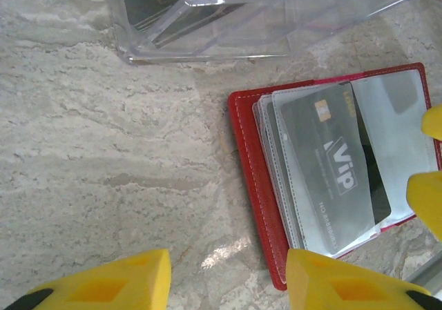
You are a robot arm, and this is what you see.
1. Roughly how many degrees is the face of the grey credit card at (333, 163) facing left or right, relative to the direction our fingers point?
Right by 26 deg.
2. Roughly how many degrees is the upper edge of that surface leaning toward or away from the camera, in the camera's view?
Away by 3 deg.
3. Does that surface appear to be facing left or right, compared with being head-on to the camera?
Right.
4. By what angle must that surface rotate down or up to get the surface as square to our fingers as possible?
Turn it down by 28 deg.
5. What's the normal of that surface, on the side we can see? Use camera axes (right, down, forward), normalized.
(0.37, -0.07, -0.92)
